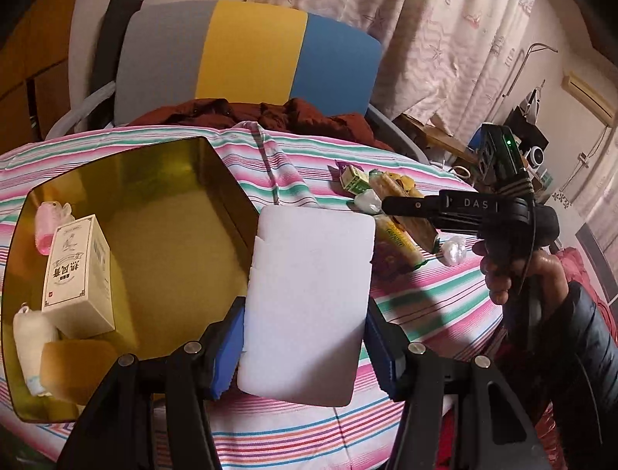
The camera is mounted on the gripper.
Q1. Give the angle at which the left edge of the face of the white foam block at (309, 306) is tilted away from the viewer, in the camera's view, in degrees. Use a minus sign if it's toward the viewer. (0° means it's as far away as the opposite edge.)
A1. 1

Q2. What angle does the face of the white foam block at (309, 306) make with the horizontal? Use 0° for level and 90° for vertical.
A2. 34 deg

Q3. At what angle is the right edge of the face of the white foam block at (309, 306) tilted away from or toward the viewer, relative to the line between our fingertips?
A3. toward by 4 deg

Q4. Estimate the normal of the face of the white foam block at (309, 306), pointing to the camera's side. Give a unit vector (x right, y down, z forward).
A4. (-0.02, -0.23, -0.97)

